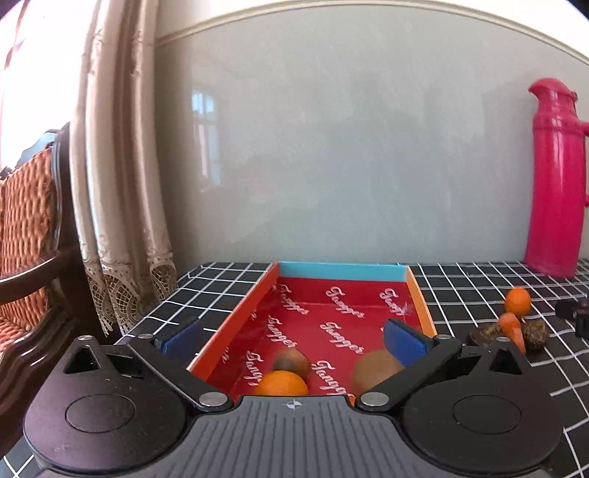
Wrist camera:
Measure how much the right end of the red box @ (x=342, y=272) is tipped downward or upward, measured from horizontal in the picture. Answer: 2 degrees downward
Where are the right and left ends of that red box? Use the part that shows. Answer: (x=406, y=274) and (x=278, y=269)
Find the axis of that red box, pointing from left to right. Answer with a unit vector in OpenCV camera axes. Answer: x=0.97, y=0.02, z=-0.24
